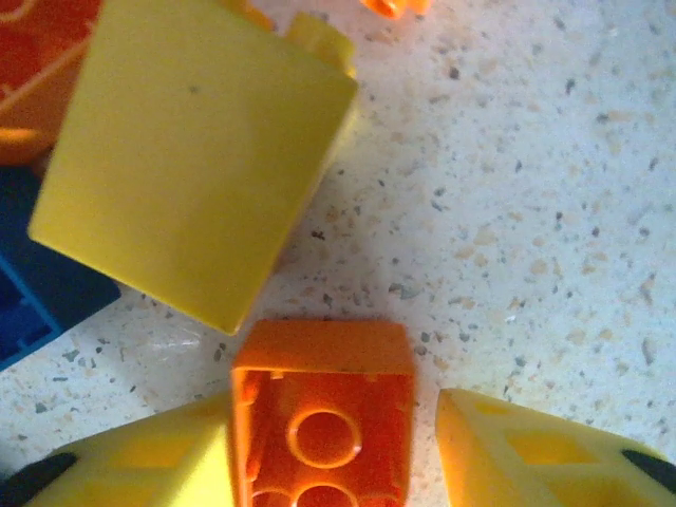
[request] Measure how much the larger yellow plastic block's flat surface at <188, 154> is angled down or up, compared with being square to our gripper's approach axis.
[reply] 12° up
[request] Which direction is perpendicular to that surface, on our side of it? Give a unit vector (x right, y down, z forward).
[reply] (-0.05, 0.24, -0.97)
